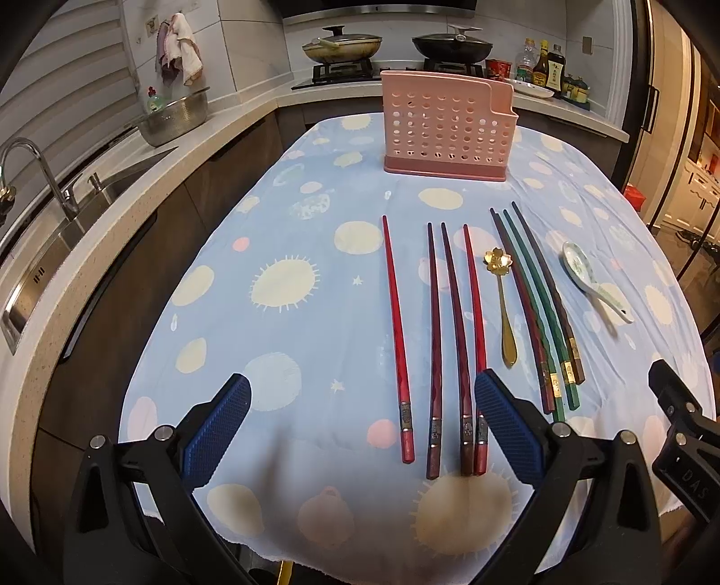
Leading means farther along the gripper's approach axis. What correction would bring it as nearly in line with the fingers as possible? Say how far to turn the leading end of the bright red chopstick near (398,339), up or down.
turn it down by 35°

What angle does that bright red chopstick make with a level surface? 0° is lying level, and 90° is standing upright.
0°

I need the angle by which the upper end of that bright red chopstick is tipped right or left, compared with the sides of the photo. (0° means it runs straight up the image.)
left by 6°

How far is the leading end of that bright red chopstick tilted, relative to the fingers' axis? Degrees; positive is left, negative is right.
1

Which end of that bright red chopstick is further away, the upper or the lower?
upper

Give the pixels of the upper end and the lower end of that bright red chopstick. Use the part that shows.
(383,215) and (409,463)

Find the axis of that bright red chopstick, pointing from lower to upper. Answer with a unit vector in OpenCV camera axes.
(-0.01, -0.77, 0.64)

